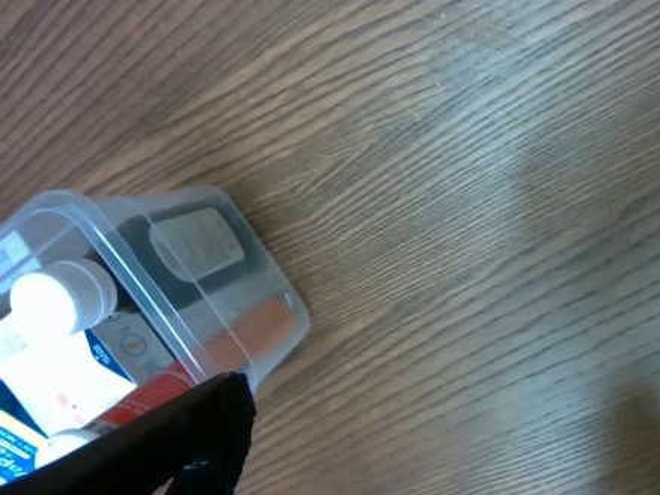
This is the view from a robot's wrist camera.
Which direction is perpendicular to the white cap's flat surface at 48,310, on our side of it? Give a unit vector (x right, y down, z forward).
[-0.38, 0.29, -0.88]

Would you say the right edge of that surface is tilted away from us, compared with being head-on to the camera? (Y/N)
N

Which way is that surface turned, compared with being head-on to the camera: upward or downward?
Down

